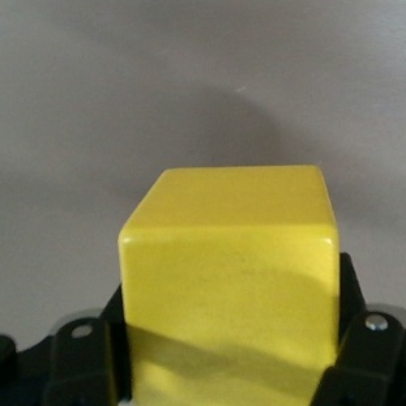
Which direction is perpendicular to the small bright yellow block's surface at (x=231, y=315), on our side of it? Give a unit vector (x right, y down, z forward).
(-0.14, 0.31, -0.94)
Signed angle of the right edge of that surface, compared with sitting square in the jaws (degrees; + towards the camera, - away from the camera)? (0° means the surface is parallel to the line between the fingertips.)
1
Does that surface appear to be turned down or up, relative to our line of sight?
down
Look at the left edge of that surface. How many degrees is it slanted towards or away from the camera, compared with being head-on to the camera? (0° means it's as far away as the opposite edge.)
5° away from the camera
